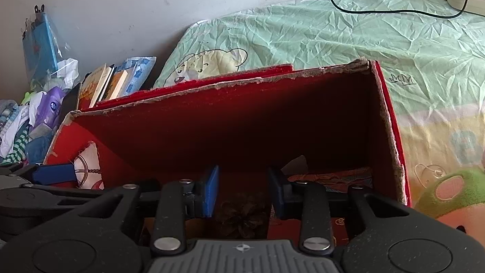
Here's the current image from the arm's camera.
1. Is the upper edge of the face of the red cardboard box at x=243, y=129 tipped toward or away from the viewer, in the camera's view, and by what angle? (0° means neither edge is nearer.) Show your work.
Normal (right, down, forward): (-0.16, 0.82, -0.54)
Result: 55 degrees toward
